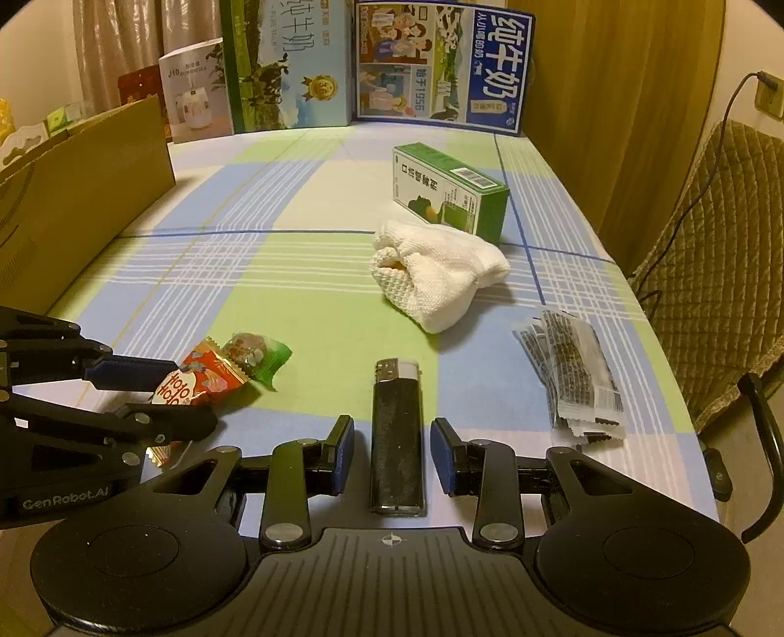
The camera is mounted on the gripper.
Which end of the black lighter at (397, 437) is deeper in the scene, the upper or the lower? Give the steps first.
Ends: lower (396, 516); upper (397, 358)
Axis, upper to lower (right, down, forward): x=-0.01, y=0.70, z=-0.71
Result: The upper end.

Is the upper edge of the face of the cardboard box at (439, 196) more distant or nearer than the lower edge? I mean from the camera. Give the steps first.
Normal (right, down, forward): x=-0.84, y=0.38, z=-0.38
Result: Nearer.

